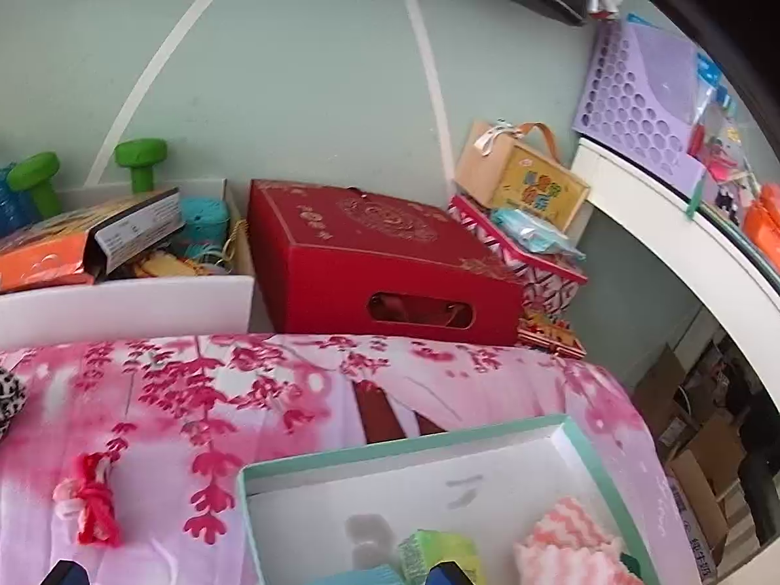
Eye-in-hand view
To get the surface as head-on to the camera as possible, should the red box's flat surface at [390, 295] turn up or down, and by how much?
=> turn it up by 13 deg
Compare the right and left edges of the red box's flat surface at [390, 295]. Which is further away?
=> the right edge
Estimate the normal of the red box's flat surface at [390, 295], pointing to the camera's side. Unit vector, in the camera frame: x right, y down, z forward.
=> [0.48, 0.19, -0.85]
